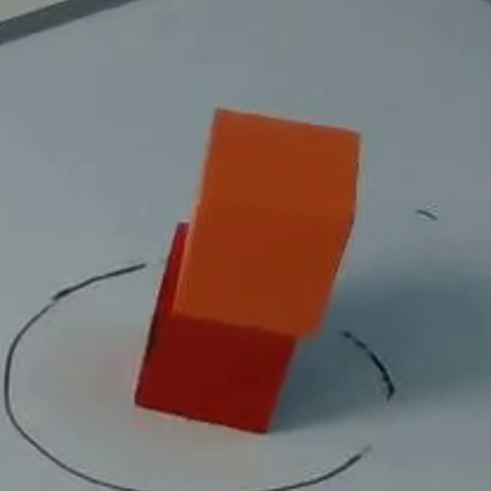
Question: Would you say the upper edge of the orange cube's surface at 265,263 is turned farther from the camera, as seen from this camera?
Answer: No

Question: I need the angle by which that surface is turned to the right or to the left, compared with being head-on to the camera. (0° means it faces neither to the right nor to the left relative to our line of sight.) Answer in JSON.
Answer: {"direction": "left", "degrees": 4}

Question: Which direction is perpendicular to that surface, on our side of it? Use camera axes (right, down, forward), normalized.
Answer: [-0.07, 0.54, -0.84]

